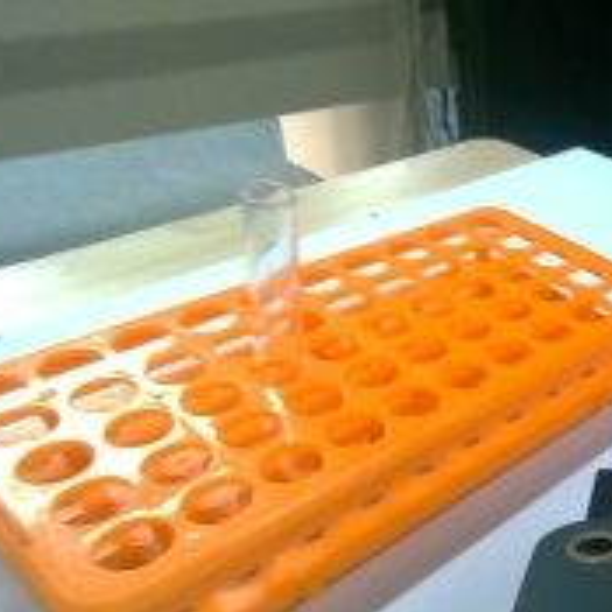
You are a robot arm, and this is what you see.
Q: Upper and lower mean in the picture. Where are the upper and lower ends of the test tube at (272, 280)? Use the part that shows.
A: (267, 180) and (277, 376)
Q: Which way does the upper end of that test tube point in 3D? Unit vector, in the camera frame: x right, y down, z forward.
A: (0.01, -0.70, -0.71)
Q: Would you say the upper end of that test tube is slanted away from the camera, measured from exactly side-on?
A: Nope.
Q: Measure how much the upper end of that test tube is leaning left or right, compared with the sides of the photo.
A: Left by 3°.
